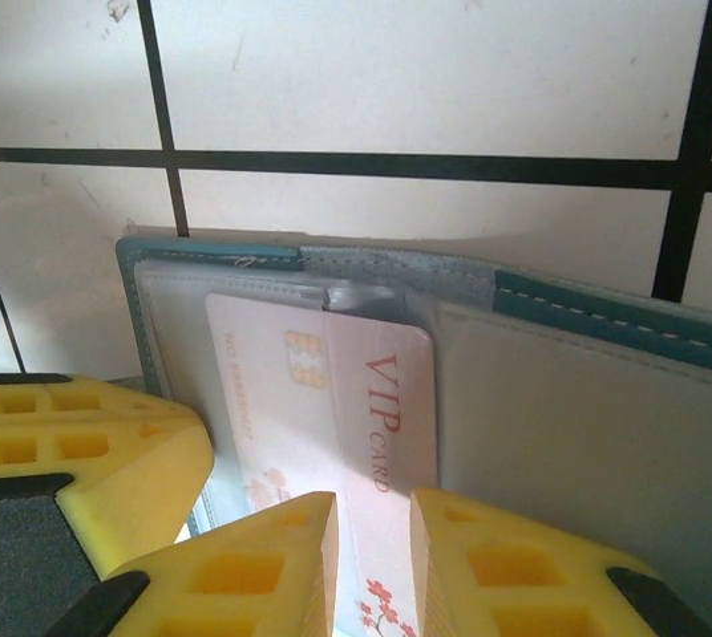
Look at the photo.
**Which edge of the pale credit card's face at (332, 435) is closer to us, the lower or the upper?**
upper

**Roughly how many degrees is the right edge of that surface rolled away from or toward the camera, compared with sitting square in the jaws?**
32 degrees toward

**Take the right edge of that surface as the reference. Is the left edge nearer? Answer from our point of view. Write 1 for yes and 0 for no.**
0

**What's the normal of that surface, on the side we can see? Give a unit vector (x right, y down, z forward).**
[-0.55, 0.34, -0.76]

